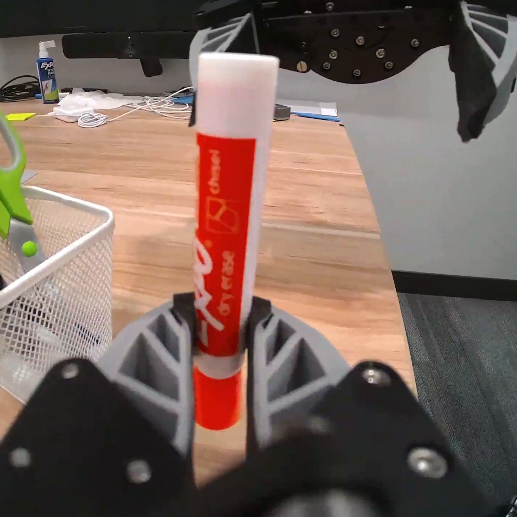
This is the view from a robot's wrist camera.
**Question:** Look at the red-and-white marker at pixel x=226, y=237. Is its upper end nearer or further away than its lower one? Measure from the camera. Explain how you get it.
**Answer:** Ends: upper x=239, y=53; lower x=213, y=429
Axis, lower to upper (right, down, forward): [0.10, -0.86, -0.49]
Result: Nearer

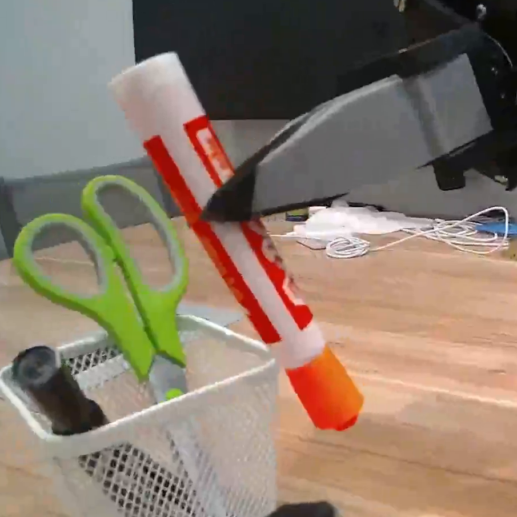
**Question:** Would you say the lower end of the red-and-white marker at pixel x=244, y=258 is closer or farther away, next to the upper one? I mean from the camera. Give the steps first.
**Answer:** Ends: lower x=351, y=425; upper x=134, y=65
Axis, upper to lower (right, down, forward): [0.49, 0.85, 0.22]
Result: Farther away

